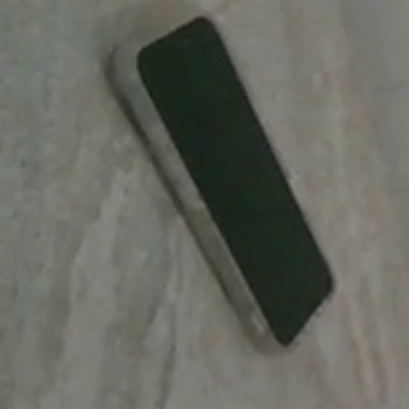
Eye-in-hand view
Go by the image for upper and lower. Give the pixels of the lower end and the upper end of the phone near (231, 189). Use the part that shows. (305, 337) and (151, 30)
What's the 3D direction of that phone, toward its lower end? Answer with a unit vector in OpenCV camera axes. [0.40, 0.88, 0.25]
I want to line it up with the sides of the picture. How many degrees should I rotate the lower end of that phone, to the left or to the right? turn it 27 deg left
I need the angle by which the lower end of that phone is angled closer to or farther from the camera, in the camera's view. 15 deg farther
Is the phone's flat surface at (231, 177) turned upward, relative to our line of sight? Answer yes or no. yes
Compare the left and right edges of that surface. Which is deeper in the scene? right
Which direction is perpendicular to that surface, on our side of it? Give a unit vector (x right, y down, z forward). [0.81, -0.21, -0.55]
